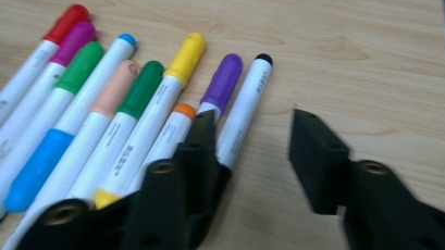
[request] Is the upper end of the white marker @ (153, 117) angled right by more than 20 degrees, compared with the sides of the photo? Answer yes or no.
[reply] yes
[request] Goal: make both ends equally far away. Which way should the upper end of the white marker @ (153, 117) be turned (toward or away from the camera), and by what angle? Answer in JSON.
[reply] {"turn": "toward", "degrees": 23}
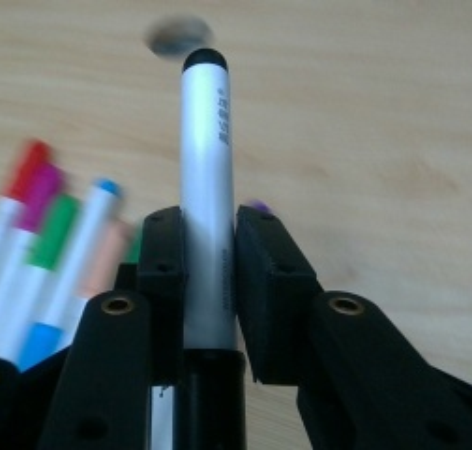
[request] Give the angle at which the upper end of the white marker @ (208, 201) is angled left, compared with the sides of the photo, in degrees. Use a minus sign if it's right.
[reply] 1
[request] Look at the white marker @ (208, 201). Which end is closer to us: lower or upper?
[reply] the lower end
